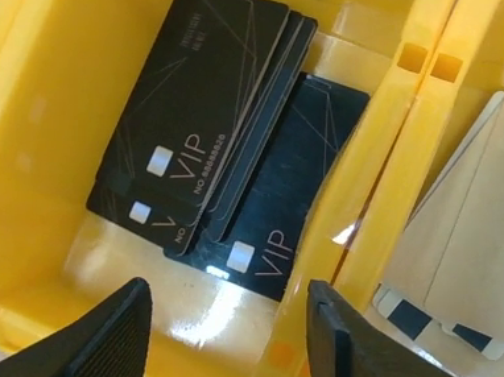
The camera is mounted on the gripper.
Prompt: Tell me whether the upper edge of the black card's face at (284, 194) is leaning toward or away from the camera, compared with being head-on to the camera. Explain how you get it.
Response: Normal (right, down, forward): [-0.22, -0.15, -0.96]
Result: Away

